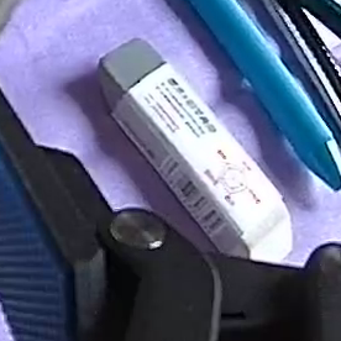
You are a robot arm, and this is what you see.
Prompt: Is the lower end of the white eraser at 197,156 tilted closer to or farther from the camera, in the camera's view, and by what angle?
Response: 5 degrees closer.

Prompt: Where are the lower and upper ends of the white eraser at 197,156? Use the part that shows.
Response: 283,259 and 106,55

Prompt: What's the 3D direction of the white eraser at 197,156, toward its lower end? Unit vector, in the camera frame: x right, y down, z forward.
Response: x=0.66, y=0.74, z=-0.09

